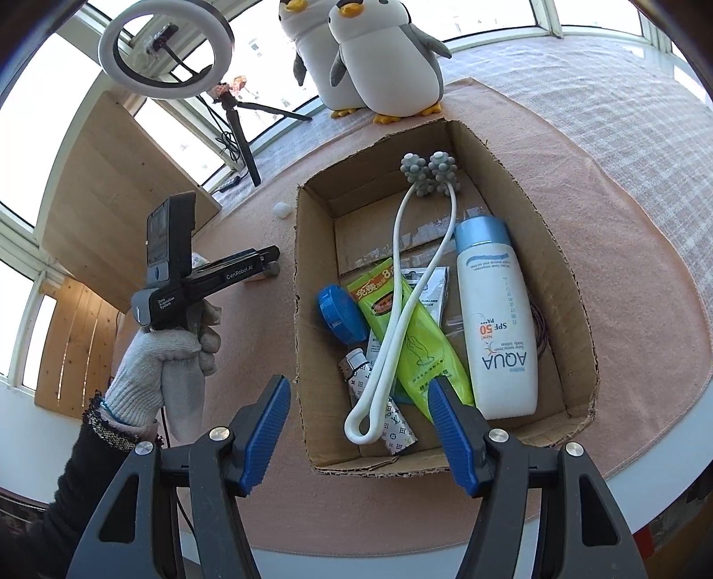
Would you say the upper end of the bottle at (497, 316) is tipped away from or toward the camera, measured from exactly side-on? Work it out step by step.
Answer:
Ends: upper (475, 217); lower (506, 418)
Axis, lower to upper (right, down, forward): (0.05, -0.88, 0.47)
Result: away from the camera
